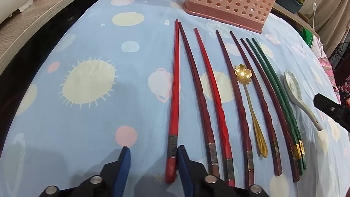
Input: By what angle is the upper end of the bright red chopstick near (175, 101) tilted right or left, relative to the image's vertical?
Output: Right by 3°
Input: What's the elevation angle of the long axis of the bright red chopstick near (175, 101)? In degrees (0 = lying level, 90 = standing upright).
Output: 0°
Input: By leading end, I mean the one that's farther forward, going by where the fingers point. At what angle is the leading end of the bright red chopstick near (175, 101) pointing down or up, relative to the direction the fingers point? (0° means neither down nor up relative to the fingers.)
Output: Up by 46°
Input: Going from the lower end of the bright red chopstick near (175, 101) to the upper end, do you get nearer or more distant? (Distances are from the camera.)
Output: More distant
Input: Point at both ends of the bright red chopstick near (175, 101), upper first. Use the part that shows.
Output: (176, 19) and (169, 183)
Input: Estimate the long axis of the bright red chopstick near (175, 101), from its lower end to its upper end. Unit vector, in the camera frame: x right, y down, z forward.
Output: x=0.04, y=-0.83, z=0.56
